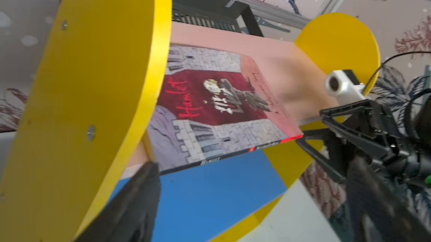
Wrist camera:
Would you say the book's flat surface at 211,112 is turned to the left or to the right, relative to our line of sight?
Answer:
right
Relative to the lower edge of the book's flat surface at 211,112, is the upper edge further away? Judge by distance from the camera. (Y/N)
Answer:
Y
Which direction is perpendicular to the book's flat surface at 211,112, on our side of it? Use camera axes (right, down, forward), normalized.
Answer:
(0.48, -0.62, -0.62)
